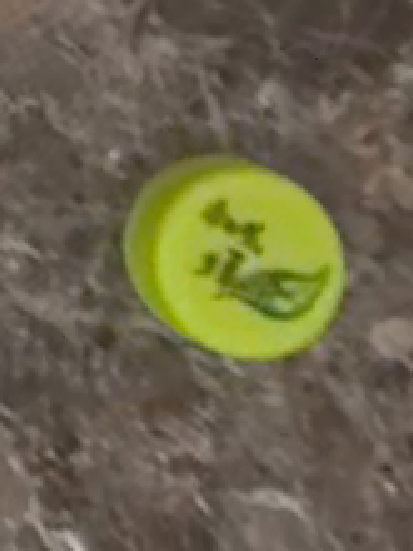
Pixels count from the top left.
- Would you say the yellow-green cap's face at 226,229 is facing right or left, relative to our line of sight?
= right
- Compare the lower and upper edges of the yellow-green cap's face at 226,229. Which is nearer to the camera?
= the upper edge
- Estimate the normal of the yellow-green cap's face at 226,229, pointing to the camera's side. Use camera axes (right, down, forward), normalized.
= (0.39, 0.18, -0.90)
